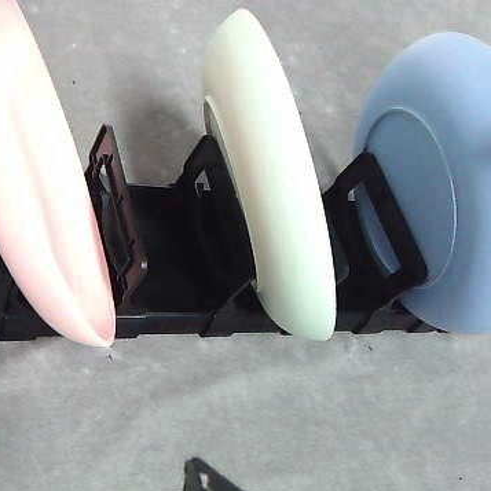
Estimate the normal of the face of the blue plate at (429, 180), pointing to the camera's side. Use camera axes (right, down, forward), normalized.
x=-0.91, y=0.20, z=-0.37
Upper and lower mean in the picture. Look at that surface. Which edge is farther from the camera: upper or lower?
the lower edge
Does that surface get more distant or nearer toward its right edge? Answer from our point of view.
nearer
